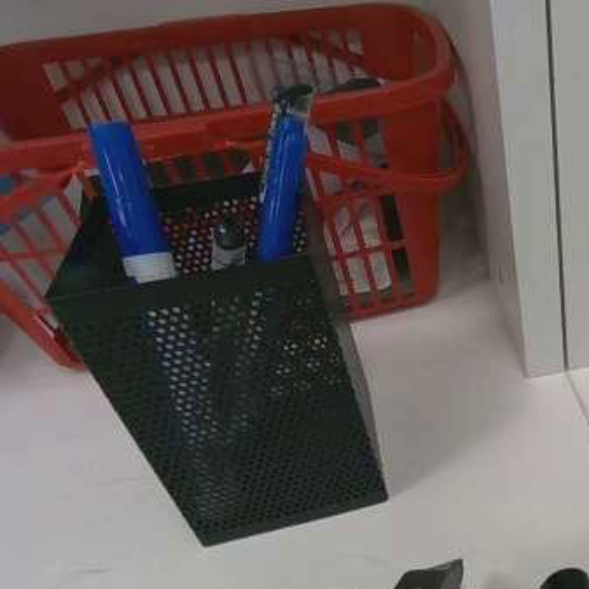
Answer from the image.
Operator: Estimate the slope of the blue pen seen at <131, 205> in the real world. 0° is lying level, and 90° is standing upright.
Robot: 63°.
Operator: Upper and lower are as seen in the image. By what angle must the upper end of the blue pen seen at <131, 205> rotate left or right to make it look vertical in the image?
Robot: Turn it right by 16°.
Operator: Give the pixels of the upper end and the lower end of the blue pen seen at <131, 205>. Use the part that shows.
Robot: <107, 123> and <153, 280>
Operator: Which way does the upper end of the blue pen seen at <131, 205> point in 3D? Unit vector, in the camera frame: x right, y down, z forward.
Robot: (-0.19, -0.98, -0.06)
